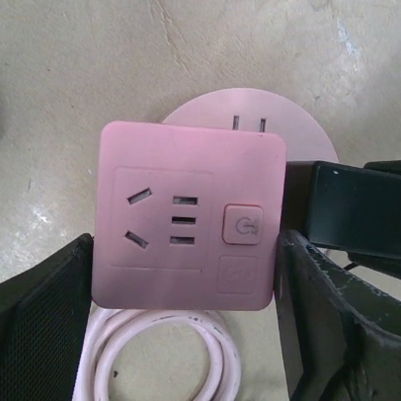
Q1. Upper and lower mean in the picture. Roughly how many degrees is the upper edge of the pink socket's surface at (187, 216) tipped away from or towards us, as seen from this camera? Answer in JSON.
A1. {"direction": "towards", "degrees": 11}

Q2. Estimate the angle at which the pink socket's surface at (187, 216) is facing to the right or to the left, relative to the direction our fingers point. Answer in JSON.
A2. {"direction": "right", "degrees": 10}

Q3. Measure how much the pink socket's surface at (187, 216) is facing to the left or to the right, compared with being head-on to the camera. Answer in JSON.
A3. {"direction": "right", "degrees": 4}

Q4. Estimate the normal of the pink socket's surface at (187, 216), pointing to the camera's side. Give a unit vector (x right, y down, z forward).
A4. [0.10, 0.15, -0.98]

